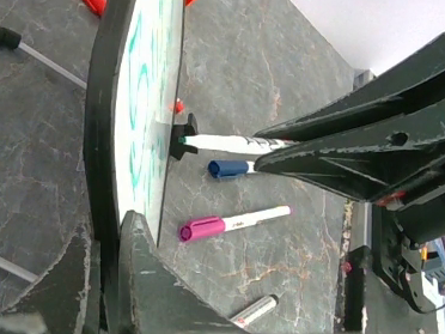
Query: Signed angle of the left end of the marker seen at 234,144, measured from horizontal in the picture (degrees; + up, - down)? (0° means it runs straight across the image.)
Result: 4
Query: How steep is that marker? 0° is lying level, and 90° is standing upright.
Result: 23°
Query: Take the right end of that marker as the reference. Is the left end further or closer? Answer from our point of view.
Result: closer
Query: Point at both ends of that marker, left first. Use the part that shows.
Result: 181,140 and 290,148
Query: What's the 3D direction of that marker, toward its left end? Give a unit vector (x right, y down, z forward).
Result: x=-0.91, y=-0.06, z=-0.40
